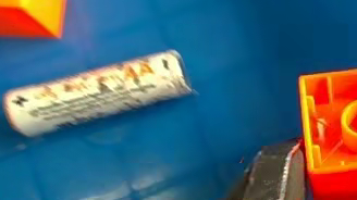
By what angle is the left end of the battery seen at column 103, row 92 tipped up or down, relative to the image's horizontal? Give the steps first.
Ends: left column 7, row 119; right column 185, row 69
Result: 16 deg down
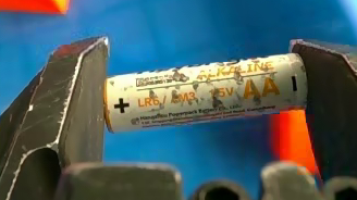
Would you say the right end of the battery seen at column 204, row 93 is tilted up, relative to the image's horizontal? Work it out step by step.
Ends: right column 306, row 78; left column 104, row 108
Result: Yes
